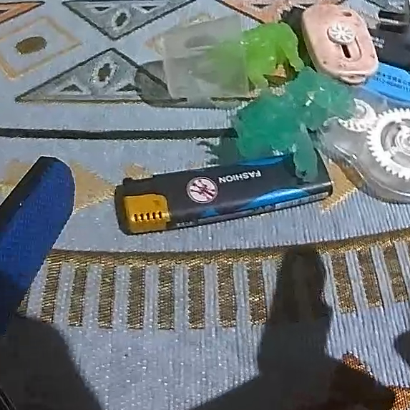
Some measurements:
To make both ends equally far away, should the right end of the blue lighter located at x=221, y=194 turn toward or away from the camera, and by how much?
Turn it 7 degrees toward the camera.
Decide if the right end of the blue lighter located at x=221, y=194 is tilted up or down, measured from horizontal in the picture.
Up.
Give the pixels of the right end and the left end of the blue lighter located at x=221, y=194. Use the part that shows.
x=328, y=174 and x=114, y=208
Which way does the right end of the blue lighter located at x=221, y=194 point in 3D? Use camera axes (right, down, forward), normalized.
[0.98, -0.16, 0.08]
